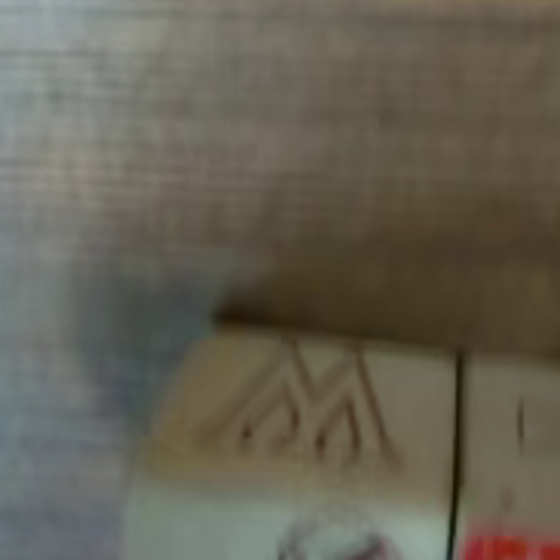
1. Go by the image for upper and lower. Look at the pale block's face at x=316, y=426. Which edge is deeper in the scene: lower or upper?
The upper edge.
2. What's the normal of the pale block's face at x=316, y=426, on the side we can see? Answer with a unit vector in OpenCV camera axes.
[0.00, -0.89, -0.46]
